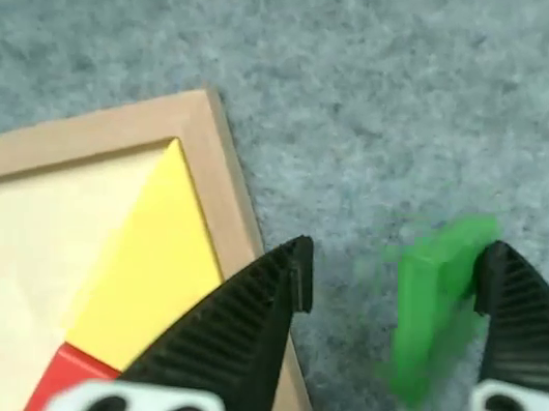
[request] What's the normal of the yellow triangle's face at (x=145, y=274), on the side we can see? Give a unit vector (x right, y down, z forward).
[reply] x=-0.21, y=0.35, z=-0.91
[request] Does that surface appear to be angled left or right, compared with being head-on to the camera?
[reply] left
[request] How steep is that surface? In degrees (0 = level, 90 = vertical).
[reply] 1 degree
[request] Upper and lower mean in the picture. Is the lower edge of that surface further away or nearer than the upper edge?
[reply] further away
